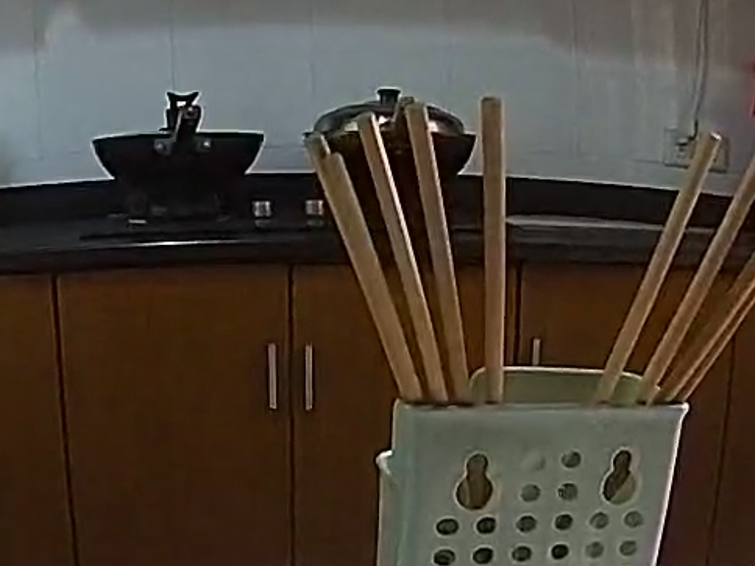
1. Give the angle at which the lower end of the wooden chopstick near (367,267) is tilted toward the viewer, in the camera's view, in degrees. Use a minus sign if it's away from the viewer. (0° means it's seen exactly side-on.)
-29
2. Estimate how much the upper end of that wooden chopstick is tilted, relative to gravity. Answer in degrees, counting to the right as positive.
-19
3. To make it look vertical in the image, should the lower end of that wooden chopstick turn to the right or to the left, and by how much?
Turn it to the left by 20 degrees
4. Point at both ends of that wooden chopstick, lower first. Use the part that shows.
(413,403) and (317,134)
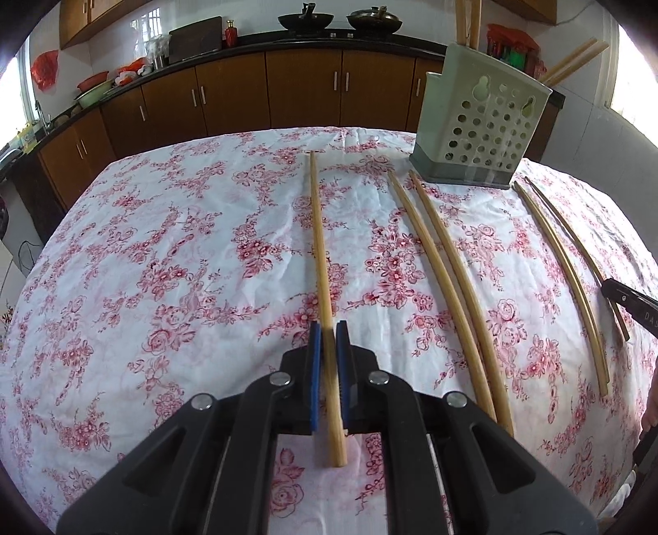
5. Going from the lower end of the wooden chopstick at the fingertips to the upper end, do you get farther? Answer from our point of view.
Yes
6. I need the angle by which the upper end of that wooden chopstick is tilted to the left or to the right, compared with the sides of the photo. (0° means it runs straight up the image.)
To the left by 5 degrees
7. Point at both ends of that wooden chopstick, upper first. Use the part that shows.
(311,151) and (339,466)
